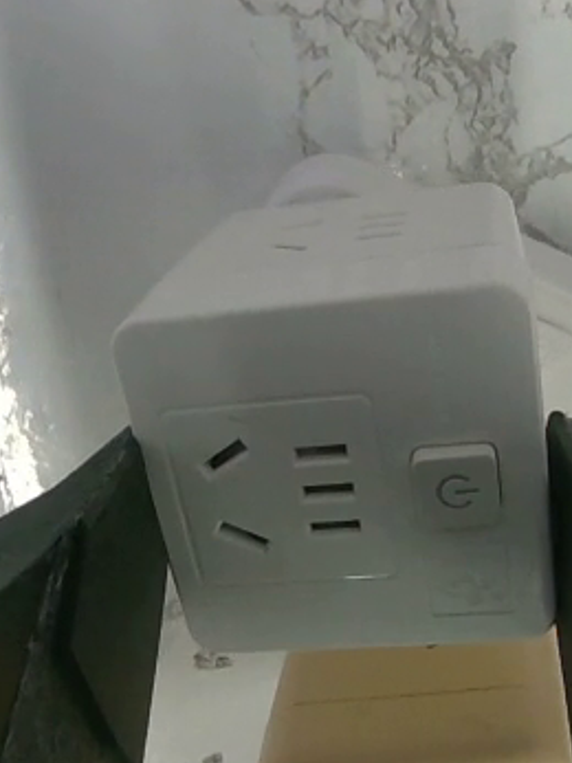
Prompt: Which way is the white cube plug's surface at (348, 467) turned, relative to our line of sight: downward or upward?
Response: down

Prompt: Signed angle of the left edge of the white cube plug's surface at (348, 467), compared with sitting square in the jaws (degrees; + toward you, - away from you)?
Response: -3

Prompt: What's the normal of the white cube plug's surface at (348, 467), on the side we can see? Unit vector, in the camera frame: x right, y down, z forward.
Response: (-0.14, 0.41, -0.90)

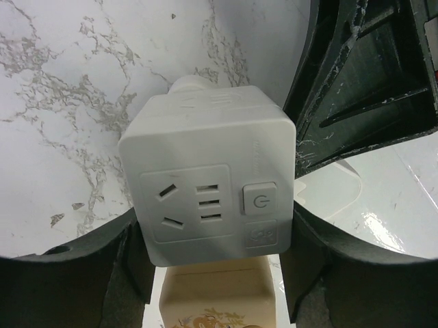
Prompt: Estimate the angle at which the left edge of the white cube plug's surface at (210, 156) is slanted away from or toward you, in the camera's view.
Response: toward by 3°

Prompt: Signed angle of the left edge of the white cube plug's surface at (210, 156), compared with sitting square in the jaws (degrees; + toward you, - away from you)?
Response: 6

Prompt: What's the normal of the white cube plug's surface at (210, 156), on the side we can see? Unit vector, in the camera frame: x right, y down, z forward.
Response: (0.08, 0.38, -0.92)

